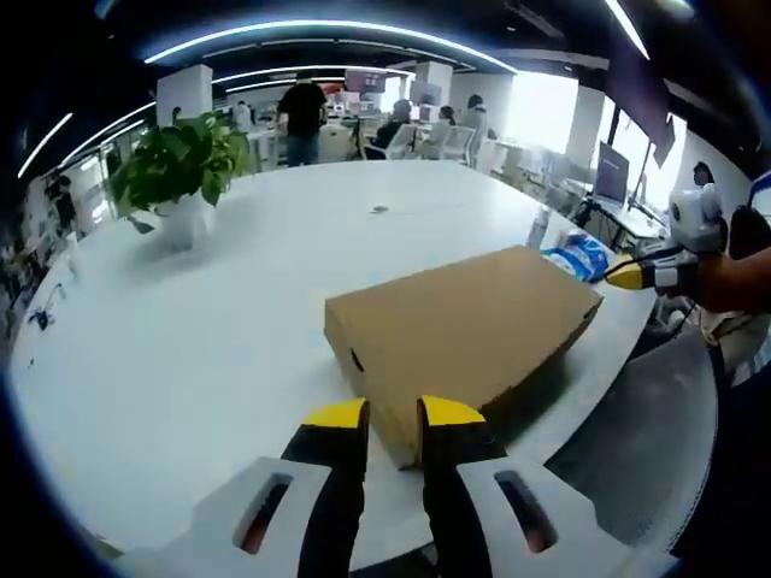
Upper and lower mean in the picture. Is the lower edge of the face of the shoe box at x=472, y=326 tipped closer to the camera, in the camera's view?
yes
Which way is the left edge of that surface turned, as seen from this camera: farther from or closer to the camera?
closer
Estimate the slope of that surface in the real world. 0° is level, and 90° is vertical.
2°
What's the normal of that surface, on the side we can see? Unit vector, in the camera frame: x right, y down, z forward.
x=0.07, y=-0.78, z=-0.62
